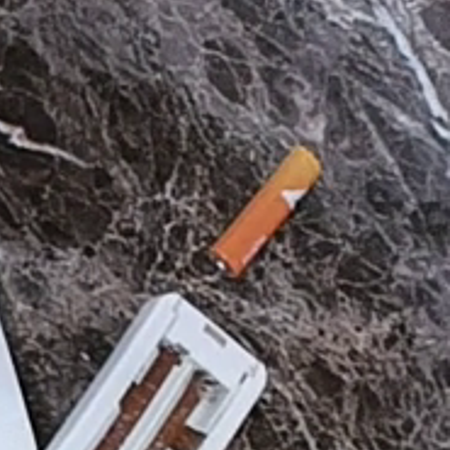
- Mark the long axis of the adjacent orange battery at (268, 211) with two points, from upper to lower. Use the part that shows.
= (313, 156) and (222, 266)
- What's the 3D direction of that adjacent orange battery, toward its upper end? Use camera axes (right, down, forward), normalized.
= x=0.63, y=-0.69, z=0.35
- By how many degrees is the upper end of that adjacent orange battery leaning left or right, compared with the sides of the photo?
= Right by 40 degrees.
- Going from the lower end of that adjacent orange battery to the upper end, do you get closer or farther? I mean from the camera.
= Farther.
